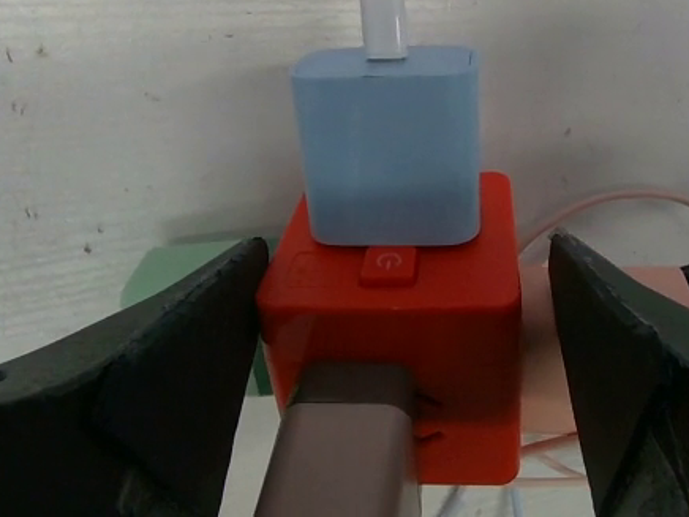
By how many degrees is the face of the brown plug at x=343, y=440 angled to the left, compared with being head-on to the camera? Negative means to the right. 6
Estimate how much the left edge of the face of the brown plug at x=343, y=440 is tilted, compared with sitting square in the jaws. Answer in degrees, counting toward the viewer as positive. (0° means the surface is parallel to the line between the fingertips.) 0
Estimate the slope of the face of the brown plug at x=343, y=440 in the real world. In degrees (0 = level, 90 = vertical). 70 deg
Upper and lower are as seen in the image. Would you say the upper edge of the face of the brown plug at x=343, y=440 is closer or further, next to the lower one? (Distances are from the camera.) further
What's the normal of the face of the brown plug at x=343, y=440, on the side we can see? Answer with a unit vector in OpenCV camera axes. x=-0.08, y=-0.76, z=-0.64
